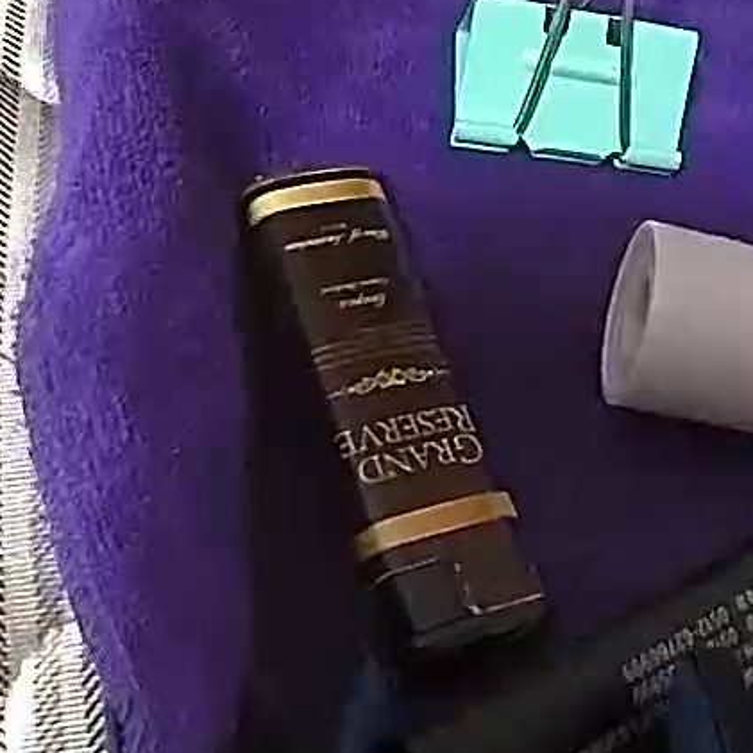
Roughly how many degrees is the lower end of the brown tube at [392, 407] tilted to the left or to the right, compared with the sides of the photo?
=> To the right by 20°
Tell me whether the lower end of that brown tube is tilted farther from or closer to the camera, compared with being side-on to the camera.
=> Closer to the camera
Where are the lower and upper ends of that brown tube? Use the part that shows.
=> [482, 647] and [307, 166]
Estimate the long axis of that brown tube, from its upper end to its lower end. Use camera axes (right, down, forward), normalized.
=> x=0.31, y=0.85, z=-0.43
